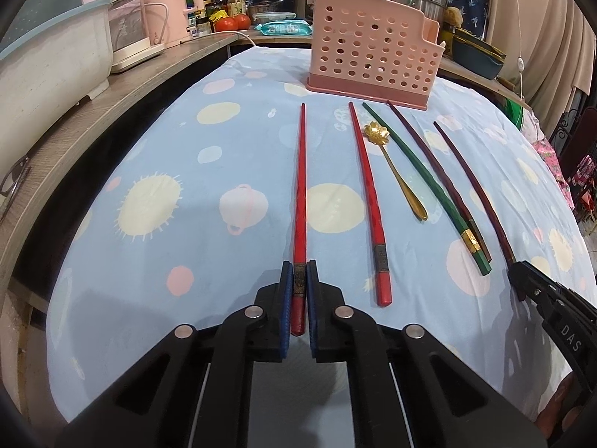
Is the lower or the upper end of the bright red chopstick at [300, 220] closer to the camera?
the lower end
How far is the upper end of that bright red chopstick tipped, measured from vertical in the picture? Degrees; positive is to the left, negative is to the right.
-1
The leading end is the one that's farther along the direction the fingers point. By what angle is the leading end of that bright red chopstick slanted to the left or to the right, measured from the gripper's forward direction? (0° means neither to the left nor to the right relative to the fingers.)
to the right by 2 deg
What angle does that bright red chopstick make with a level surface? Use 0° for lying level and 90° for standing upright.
2 deg
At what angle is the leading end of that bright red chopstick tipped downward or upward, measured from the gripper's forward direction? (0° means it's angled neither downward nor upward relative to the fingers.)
upward by 35 deg
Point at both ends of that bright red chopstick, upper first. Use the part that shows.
[303, 103] and [297, 336]
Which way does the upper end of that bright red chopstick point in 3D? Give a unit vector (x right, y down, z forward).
(0.02, -0.81, 0.58)
